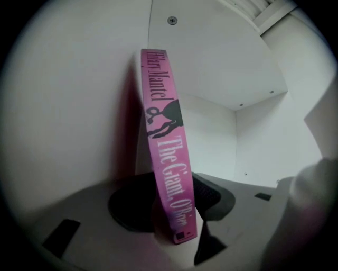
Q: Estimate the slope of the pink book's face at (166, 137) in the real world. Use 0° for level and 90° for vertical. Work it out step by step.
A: Normal (right, down, forward): x=0.25, y=-0.10, z=-0.96
Up: x=-0.10, y=0.99, z=-0.12
Result: 89 deg
